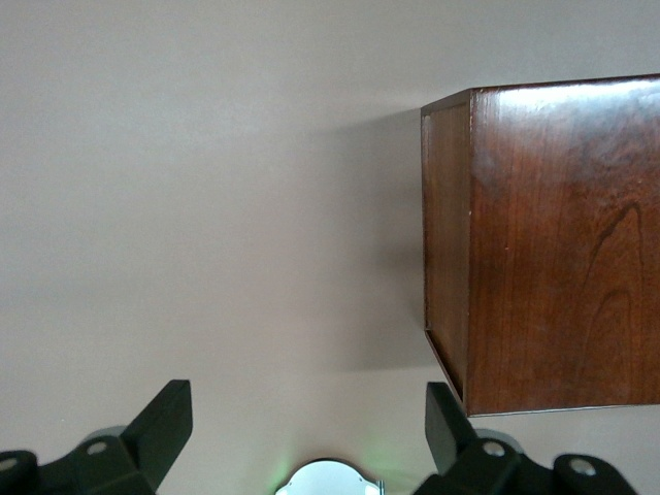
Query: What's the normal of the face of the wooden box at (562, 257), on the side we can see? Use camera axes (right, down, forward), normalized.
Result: [0.00, 0.24, -0.97]
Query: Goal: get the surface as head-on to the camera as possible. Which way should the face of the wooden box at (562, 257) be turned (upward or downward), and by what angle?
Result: Turn it 18 deg upward
